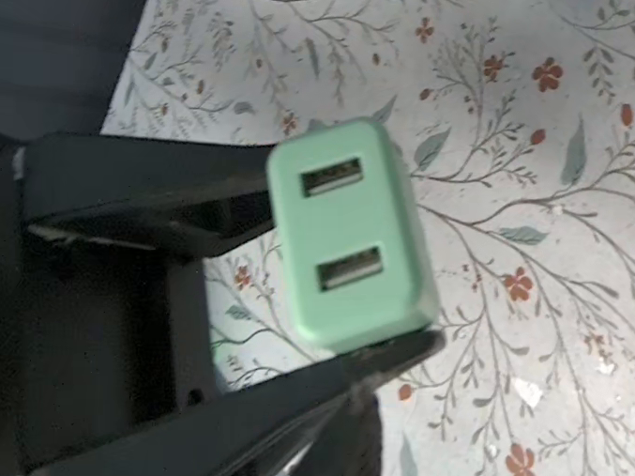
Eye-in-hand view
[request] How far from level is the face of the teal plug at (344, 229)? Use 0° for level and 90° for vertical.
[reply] 39°
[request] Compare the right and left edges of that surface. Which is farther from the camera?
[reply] left
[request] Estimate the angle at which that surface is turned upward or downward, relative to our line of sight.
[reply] up by 10°
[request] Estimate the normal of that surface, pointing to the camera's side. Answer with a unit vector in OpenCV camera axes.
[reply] x=-0.24, y=-0.16, z=-0.96
